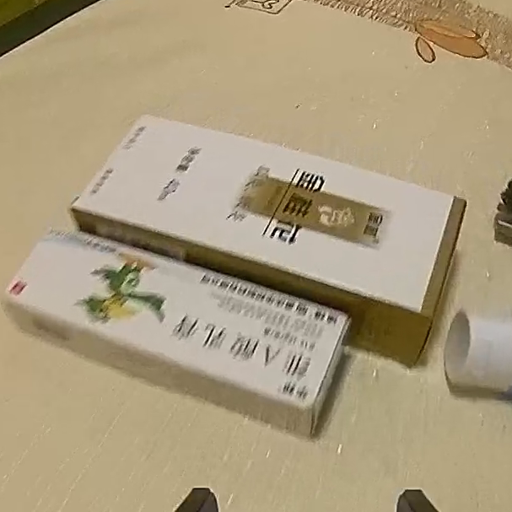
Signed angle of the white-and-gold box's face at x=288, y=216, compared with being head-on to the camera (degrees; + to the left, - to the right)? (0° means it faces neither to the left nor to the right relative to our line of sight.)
0
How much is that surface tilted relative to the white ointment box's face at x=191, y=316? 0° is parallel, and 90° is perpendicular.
1 degree
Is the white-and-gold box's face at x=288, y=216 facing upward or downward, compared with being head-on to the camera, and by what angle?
up by 40 degrees
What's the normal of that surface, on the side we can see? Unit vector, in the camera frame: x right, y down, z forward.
x=-0.04, y=-0.59, z=-0.80
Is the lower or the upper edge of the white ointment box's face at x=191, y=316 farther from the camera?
upper
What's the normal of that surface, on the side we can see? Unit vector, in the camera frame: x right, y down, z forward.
x=-0.05, y=-0.58, z=-0.81
